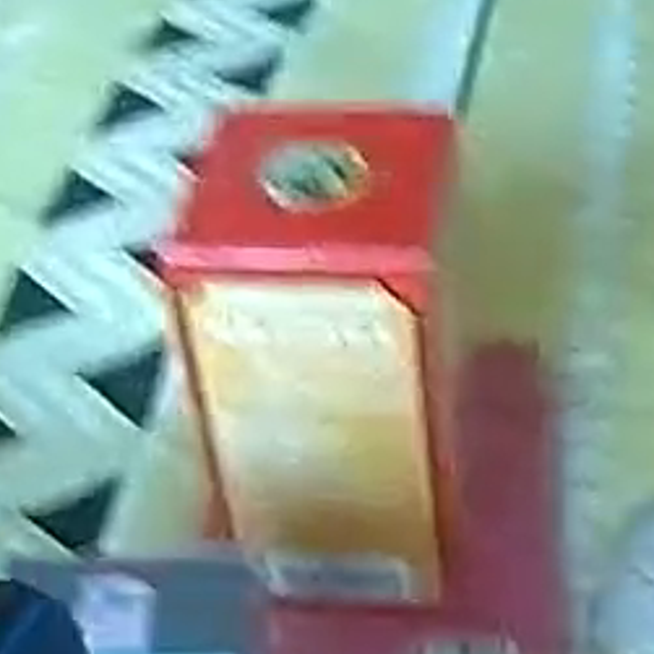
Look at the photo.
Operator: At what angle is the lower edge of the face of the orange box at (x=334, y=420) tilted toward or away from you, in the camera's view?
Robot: 43° away.
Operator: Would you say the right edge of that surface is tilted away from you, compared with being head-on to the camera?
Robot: No.
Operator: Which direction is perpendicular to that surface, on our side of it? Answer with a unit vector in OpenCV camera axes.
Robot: x=-0.15, y=0.64, z=-0.76
